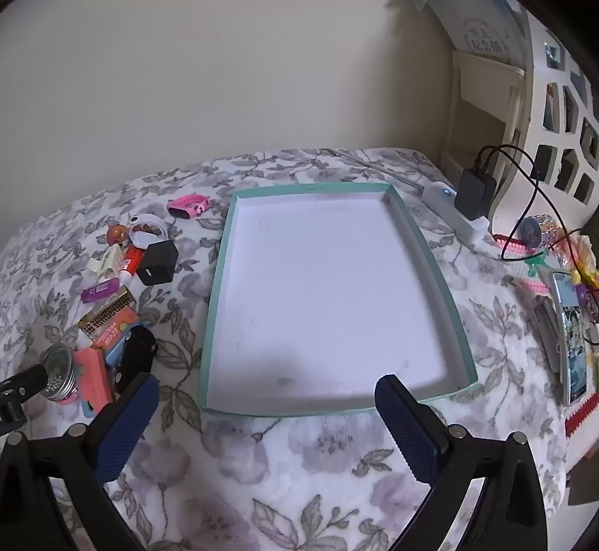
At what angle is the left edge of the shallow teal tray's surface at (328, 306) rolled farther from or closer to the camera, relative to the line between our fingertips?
Farther by 8°

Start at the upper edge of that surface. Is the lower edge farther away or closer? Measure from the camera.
Closer

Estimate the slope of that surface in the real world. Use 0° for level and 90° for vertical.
0°

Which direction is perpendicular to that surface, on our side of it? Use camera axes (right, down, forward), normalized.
x=-0.03, y=-0.65, z=-0.76

